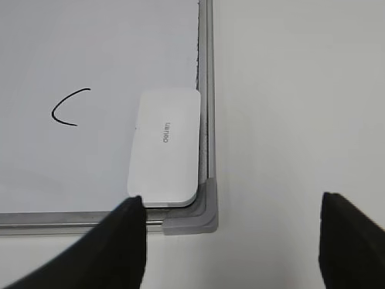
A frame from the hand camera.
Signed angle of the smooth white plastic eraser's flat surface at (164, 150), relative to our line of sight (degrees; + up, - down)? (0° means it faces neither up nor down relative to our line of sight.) 37
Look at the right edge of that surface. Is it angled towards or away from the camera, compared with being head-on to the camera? Towards
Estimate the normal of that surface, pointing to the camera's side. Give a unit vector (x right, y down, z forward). (-0.09, -0.61, -0.79)
